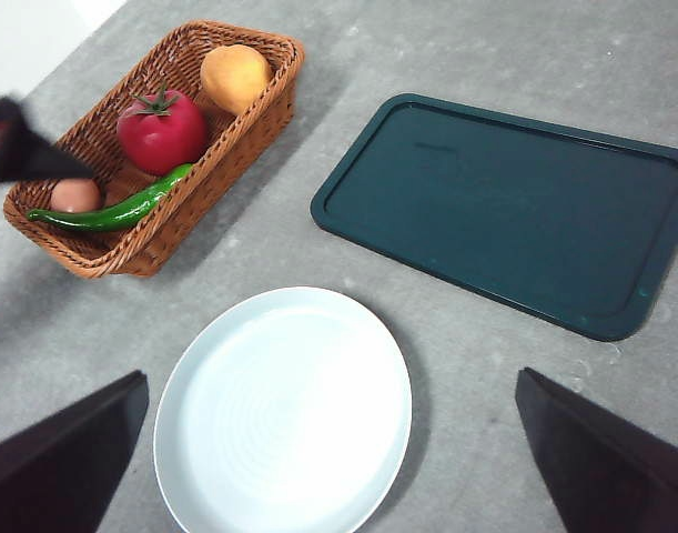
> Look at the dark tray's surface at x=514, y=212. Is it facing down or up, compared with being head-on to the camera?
Up
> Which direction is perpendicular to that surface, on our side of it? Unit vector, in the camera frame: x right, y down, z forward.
[-0.28, -0.51, -0.81]
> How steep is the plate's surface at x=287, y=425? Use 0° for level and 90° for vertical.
1°
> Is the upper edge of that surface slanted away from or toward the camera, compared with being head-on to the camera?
Away from the camera
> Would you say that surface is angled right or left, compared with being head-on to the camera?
Left
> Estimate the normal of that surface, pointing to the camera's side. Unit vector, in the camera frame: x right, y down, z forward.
[-0.28, -0.49, -0.83]
